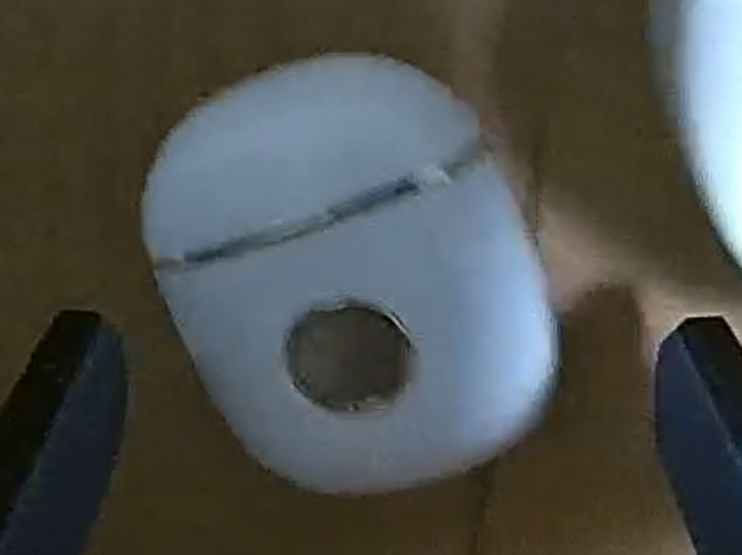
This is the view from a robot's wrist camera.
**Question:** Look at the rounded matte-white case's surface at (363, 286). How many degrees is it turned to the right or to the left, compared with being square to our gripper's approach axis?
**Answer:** Left by 8 deg

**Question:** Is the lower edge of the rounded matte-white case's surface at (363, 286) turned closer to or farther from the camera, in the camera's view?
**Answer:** Farther

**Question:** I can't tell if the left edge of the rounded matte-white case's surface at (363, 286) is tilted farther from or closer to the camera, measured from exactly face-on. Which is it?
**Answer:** Farther

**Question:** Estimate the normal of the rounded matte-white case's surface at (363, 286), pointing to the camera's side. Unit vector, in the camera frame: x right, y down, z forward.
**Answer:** x=-0.14, y=0.33, z=-0.93

